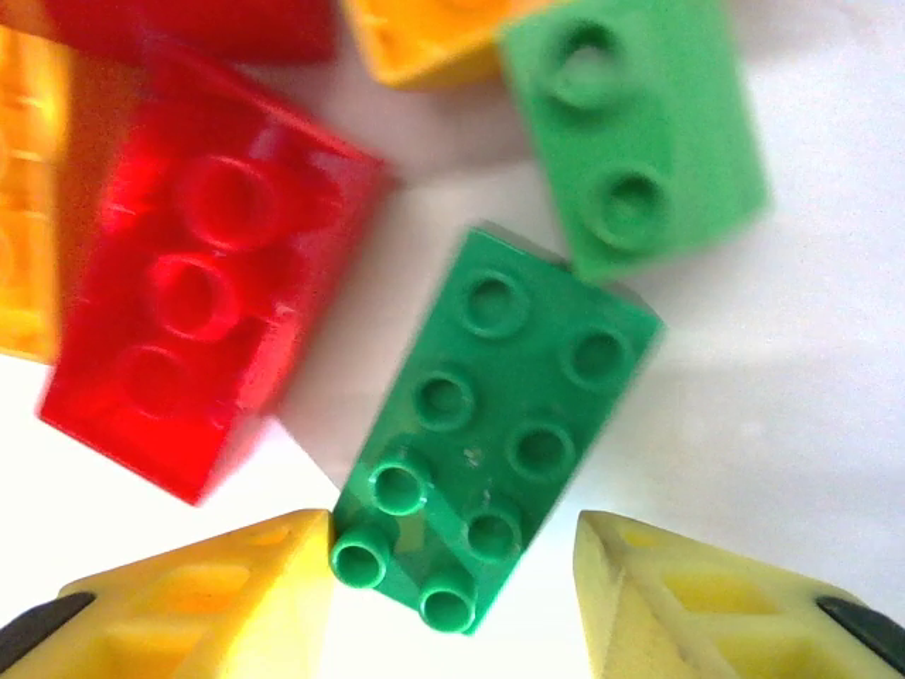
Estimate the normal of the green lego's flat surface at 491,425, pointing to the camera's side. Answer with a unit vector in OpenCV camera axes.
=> x=-0.18, y=0.22, z=-0.96
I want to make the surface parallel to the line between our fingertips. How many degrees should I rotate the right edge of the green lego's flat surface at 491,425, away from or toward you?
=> Turn it 10 degrees away from me.
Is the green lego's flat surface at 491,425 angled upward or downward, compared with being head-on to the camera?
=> Down.
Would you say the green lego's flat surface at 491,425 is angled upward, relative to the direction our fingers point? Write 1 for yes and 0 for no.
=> 1
